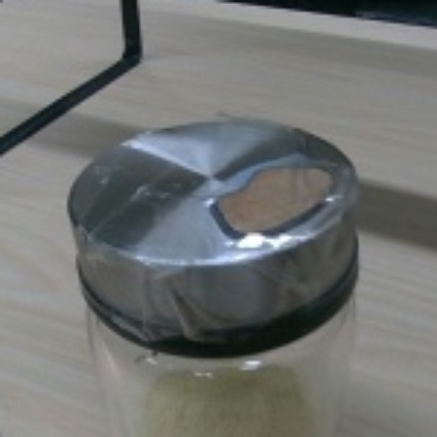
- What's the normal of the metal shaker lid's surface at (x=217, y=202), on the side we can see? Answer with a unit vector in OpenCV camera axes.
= x=-0.08, y=-0.83, z=-0.55
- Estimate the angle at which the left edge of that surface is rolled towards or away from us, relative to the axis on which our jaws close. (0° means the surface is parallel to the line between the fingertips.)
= away by 6°
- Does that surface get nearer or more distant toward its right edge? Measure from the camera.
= nearer
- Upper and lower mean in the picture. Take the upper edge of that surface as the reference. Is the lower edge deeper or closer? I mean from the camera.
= closer
